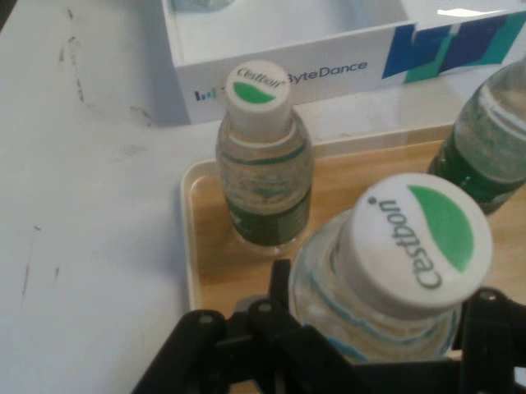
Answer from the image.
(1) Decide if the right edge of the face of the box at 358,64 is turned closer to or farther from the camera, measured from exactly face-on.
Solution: Farther from the camera
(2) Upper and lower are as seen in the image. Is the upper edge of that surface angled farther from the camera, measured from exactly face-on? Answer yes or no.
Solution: No
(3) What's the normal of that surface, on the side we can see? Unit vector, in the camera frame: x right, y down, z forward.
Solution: (0.21, 0.88, -0.43)
